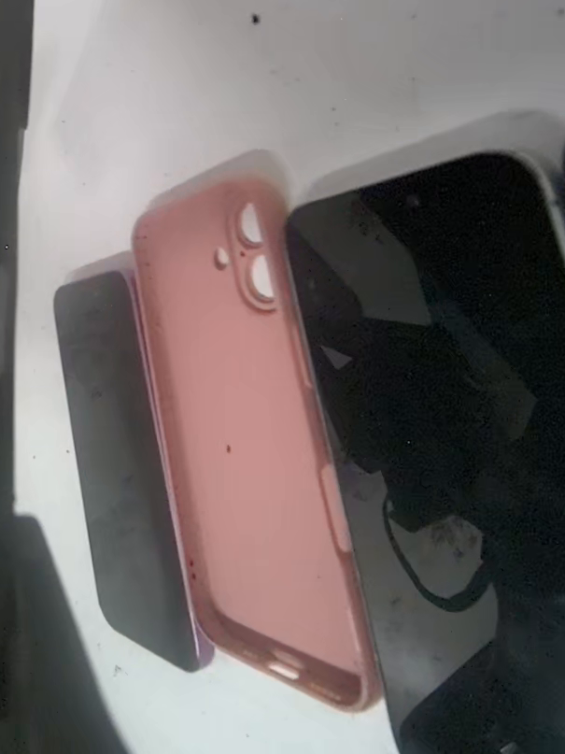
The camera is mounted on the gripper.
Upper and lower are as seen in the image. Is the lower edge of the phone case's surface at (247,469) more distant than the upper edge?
Yep.
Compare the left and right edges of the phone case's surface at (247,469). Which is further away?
Left.
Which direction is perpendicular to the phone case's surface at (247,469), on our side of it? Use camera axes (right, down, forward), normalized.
x=-0.68, y=0.16, z=-0.72
